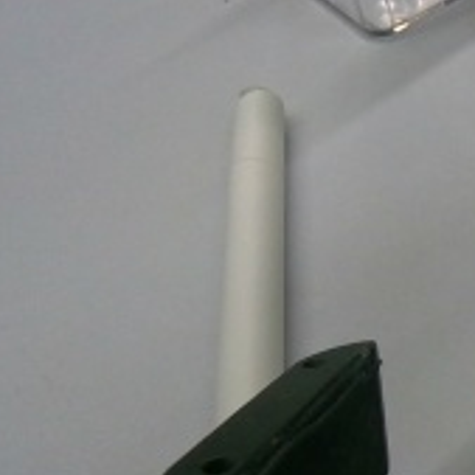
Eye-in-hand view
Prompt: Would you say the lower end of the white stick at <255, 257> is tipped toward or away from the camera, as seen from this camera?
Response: Toward.

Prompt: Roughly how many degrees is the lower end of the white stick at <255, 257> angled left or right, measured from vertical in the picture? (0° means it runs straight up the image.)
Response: 2 deg left.

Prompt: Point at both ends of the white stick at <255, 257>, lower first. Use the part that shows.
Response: <249, 419> and <262, 89>

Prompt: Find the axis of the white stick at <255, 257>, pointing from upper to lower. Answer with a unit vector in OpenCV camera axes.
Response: [-0.07, 0.82, -0.57]

